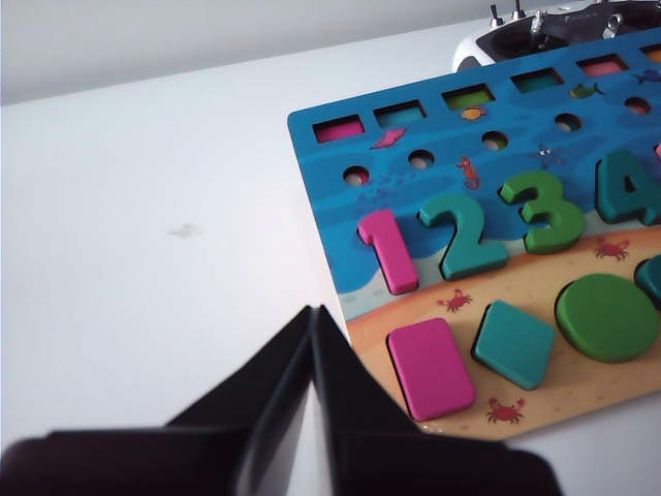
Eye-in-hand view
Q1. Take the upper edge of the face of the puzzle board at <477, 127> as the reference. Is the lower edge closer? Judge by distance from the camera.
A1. yep

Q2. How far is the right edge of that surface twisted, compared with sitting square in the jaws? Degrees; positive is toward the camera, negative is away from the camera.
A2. -1

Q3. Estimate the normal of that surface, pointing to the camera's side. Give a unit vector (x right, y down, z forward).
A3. (-0.07, -0.51, -0.86)

